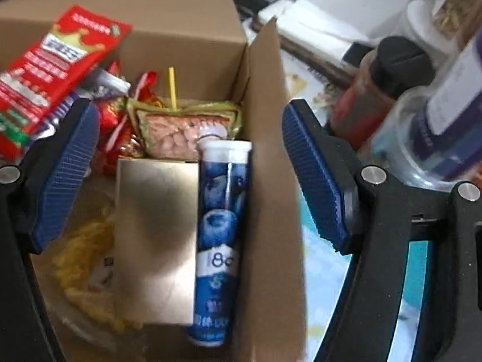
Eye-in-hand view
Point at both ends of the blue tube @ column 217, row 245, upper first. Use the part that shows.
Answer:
column 223, row 140 and column 208, row 347
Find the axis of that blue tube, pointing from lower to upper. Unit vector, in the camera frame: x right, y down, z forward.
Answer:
(0.03, -1.00, 0.04)
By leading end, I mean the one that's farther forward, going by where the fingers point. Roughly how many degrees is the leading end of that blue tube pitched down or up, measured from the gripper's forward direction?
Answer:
45° up
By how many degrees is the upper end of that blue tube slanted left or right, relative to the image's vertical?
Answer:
4° right
